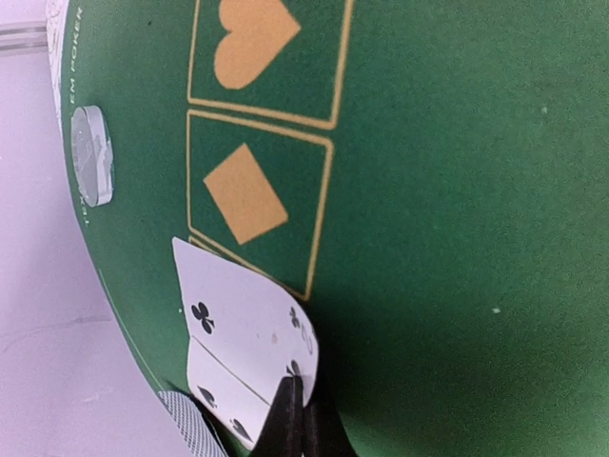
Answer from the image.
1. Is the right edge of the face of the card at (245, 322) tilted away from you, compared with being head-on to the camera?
No.
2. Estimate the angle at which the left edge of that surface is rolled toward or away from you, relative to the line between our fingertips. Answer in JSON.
{"direction": "away", "degrees": 40}
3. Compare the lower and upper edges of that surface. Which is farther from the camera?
Lower.
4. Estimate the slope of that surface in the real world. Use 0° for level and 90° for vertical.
3 deg.
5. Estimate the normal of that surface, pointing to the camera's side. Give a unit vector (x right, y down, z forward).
(-0.64, 0.23, -0.74)
